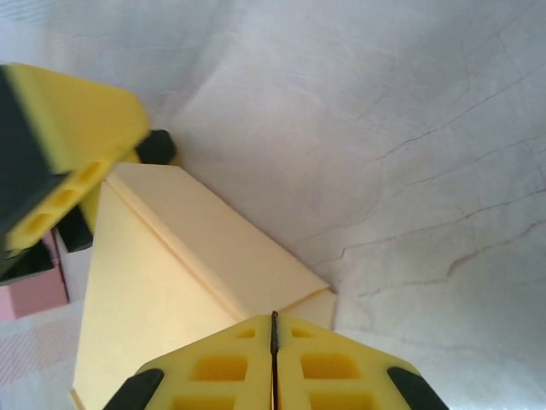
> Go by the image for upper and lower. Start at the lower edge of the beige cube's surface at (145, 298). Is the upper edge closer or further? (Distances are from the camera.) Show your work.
Normal (right, down, forward): (-0.60, 0.13, -0.79)
Result: Closer.
